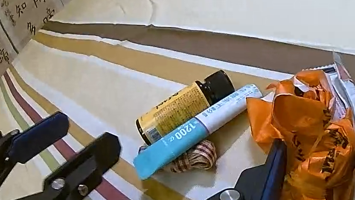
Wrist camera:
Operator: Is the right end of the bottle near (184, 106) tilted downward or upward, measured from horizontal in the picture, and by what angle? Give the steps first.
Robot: Ends: right (228, 78); left (140, 135)
Result: Upward by 33 deg.
